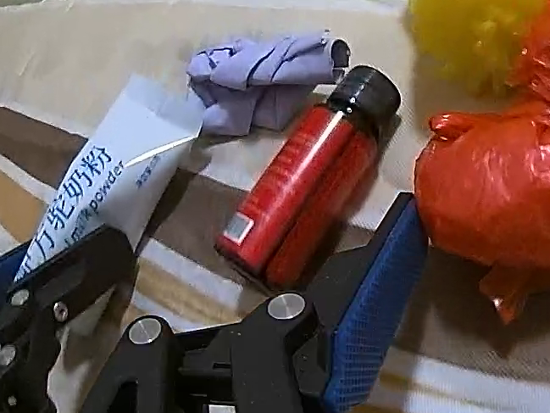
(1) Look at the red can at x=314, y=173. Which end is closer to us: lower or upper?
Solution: Lower
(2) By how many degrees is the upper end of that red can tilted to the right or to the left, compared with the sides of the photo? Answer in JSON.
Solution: {"direction": "right", "degrees": 32}
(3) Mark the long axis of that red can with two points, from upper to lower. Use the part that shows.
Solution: x=380, y=72 and x=253, y=276
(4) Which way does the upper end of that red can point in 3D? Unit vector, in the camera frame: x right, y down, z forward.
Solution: [0.54, -0.81, 0.21]
